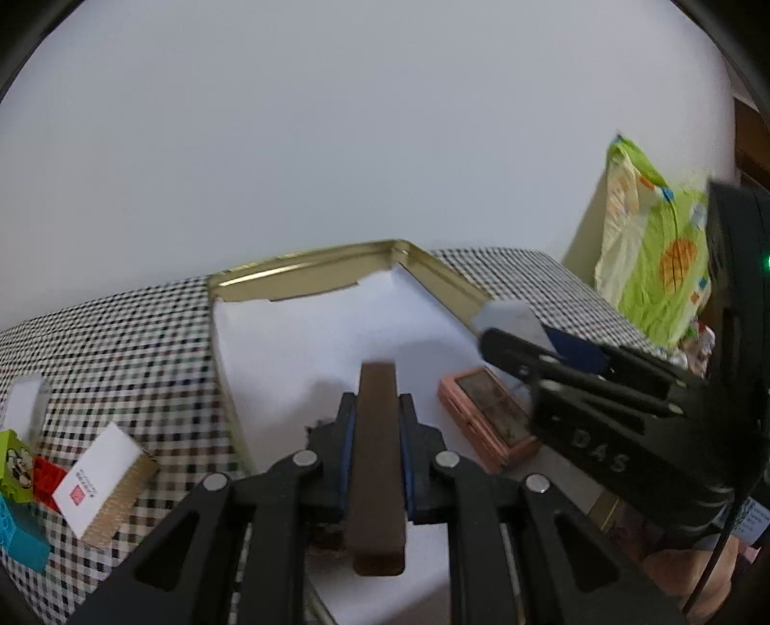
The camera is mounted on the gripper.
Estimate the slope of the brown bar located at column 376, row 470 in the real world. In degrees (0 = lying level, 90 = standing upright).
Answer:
13°
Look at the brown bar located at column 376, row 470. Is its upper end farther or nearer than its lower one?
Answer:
farther
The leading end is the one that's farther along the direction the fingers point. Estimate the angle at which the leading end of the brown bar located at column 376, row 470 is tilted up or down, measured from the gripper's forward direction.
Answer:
12° up
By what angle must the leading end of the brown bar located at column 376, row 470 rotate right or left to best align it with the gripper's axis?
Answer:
turn it 2° left
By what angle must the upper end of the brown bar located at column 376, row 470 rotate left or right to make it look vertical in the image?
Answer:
turn it 2° left
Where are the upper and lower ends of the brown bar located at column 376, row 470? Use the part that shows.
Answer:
column 380, row 362 and column 372, row 575
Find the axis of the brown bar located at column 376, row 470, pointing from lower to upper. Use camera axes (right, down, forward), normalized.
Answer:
x=0.00, y=-0.42, z=0.91
